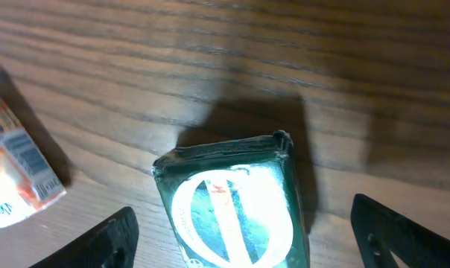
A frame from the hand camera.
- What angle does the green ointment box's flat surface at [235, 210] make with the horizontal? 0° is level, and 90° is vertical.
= 5°.
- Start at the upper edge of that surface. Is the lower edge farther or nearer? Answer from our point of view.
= Farther.
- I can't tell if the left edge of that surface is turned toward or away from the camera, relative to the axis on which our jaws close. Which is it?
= Away.
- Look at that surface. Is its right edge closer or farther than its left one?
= Closer.
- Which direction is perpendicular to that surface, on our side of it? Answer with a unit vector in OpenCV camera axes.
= (-0.22, 0.30, -0.93)
